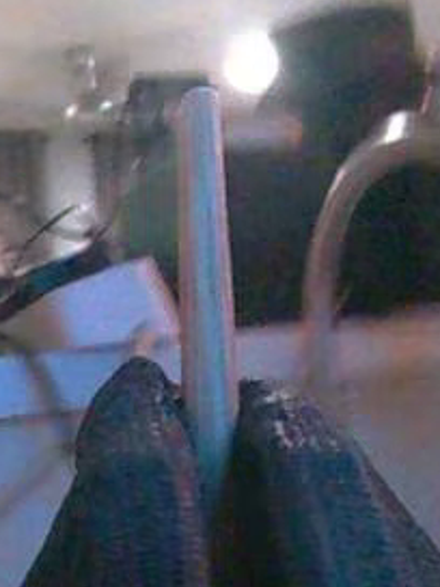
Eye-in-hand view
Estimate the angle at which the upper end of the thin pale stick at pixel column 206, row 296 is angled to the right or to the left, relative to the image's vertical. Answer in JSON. {"direction": "left", "degrees": 3}
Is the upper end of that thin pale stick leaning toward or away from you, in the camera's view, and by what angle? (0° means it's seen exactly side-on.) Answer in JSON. {"direction": "away", "degrees": 36}
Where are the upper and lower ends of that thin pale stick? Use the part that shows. column 195, row 87 and column 216, row 501
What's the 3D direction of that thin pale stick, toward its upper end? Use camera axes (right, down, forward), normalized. (-0.05, -0.82, 0.56)
